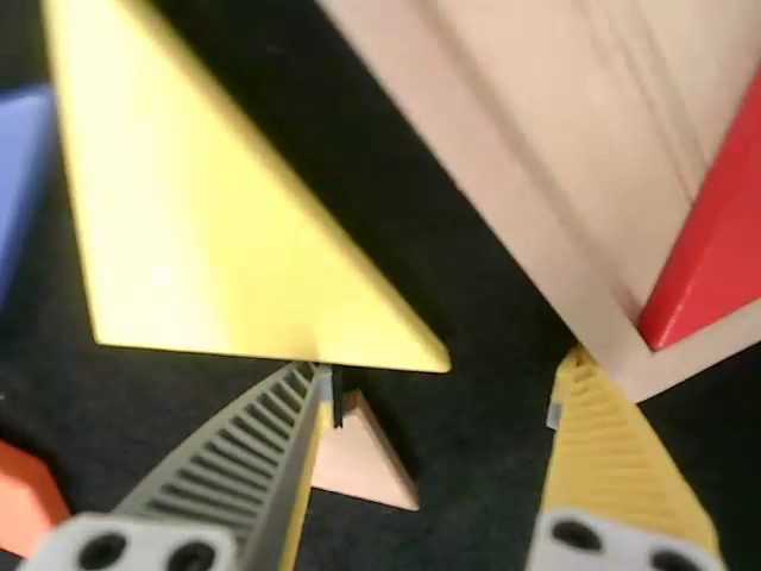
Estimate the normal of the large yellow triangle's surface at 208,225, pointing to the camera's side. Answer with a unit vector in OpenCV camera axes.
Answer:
x=0.02, y=0.49, z=-0.87
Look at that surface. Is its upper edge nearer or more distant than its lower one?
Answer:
Nearer.
